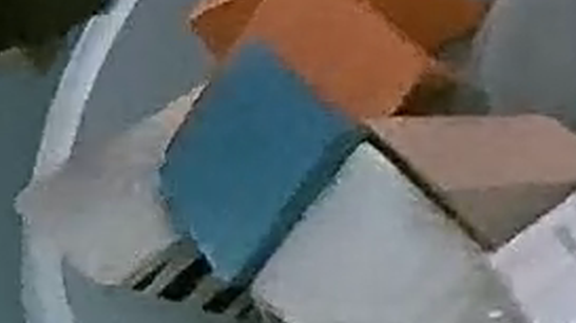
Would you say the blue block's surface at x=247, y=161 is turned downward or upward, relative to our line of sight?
Upward.
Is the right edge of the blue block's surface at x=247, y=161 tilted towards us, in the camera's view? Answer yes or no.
Yes.
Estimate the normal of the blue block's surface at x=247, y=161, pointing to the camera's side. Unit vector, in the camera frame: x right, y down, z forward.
(-0.62, -0.46, -0.64)
